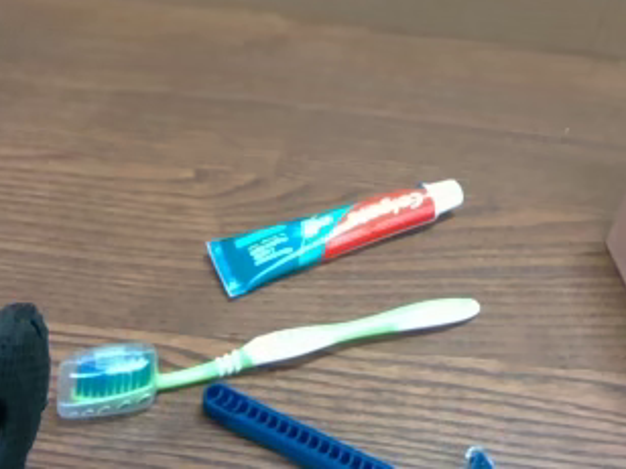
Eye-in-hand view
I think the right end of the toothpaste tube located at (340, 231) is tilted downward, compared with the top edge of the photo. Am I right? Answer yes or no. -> no
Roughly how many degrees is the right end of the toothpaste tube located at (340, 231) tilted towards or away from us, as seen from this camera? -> 22 deg away
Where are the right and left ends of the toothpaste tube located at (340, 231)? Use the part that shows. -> (462, 191) and (214, 272)
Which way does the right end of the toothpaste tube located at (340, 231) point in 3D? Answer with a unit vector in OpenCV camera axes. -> x=0.90, y=-0.28, z=0.33
